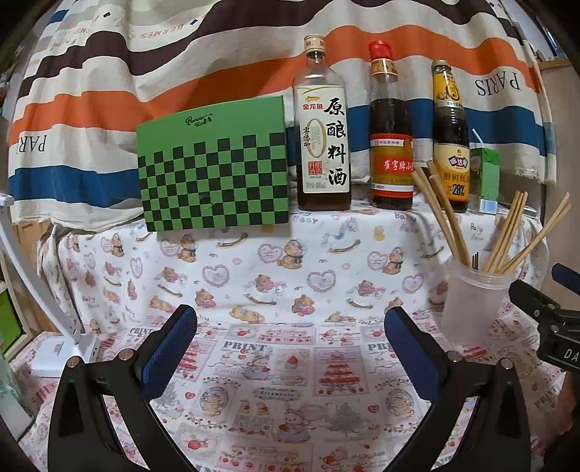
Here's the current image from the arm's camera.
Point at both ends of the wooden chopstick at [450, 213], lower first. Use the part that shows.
[467, 266] and [426, 162]
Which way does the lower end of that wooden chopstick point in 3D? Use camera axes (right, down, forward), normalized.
x=0.63, y=0.73, z=0.26
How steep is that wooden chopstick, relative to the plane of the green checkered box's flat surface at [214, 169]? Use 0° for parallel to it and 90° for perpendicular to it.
1 degree
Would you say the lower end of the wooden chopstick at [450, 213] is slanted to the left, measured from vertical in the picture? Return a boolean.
false
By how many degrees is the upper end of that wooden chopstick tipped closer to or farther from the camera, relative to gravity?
closer by 30 degrees
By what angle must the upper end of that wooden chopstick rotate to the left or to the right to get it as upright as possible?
turn it right by 27 degrees
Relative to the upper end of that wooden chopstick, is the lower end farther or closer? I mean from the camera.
farther
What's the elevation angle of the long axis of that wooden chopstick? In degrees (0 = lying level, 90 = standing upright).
53 degrees
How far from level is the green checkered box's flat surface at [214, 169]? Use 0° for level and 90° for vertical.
86 degrees
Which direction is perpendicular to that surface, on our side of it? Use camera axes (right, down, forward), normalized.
x=0.00, y=0.32, z=-0.95
